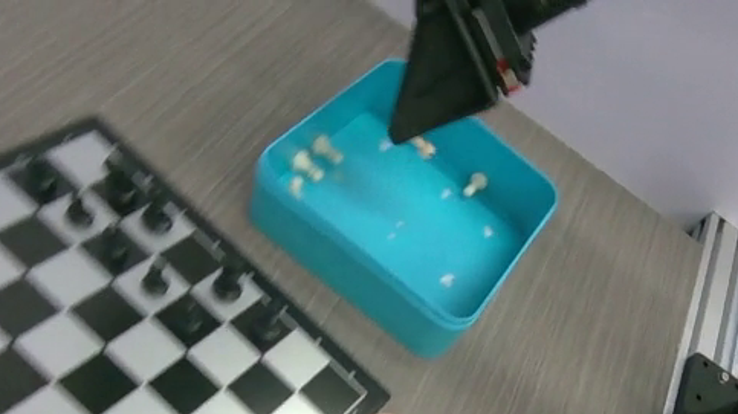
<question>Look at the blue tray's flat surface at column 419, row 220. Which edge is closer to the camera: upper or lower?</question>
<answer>The lower edge</answer>
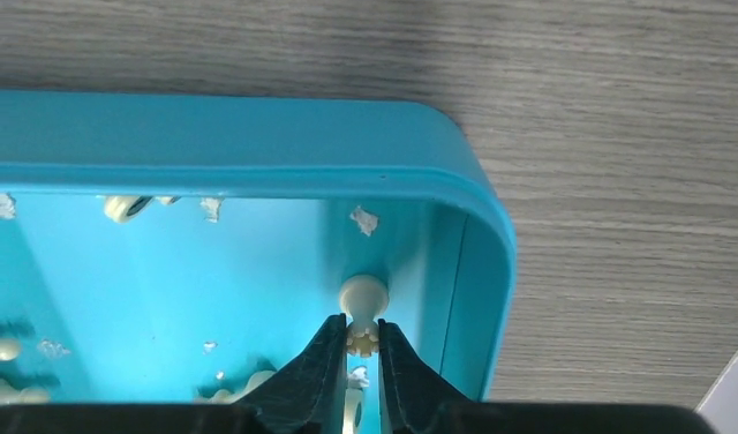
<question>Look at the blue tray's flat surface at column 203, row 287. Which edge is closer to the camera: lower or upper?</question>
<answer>The upper edge</answer>
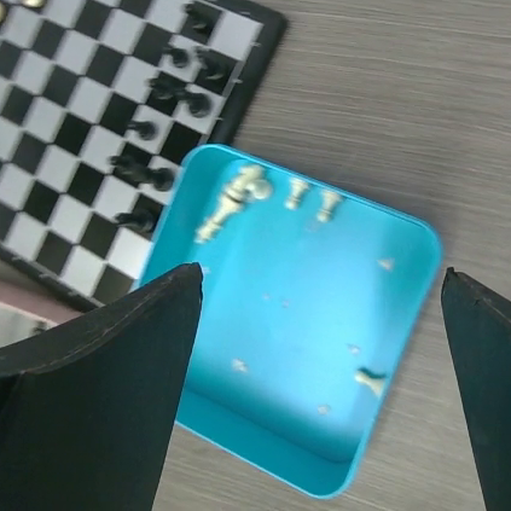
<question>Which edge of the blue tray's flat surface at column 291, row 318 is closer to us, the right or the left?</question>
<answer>The right edge</answer>
